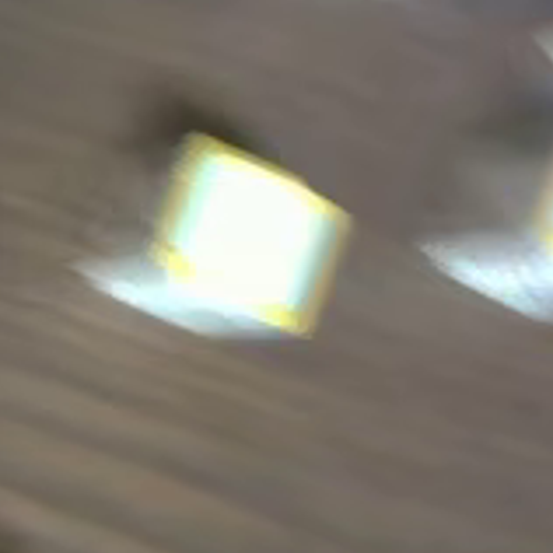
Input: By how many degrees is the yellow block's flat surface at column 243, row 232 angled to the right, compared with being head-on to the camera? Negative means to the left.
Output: 37
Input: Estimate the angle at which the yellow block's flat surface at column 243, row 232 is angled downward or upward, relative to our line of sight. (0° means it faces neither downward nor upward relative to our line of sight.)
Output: 6° upward.
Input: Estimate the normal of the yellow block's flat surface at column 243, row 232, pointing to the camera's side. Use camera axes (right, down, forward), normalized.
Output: [0.61, -0.06, -0.79]
